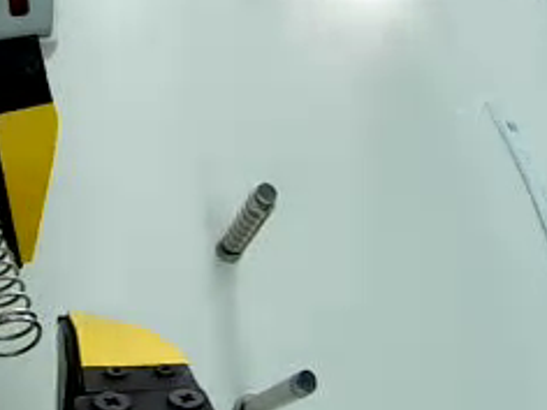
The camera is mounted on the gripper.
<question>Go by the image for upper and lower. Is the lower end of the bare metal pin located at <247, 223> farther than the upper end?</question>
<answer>yep</answer>
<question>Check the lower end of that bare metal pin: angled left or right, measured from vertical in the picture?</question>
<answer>left</answer>
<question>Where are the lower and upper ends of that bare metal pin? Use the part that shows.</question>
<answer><223, 260> and <271, 184></answer>
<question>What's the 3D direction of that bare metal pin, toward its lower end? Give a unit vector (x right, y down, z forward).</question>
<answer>x=-0.38, y=0.57, z=0.73</answer>
